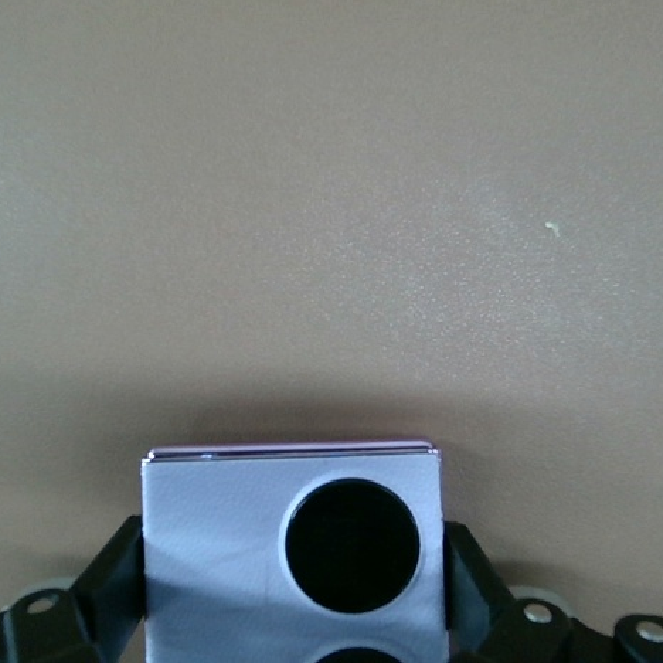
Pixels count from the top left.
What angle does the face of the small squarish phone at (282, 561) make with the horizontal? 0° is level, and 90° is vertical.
1°.
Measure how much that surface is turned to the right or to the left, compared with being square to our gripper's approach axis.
Left by 3°.
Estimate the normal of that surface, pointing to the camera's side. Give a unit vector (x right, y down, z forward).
x=-0.07, y=-0.04, z=-1.00
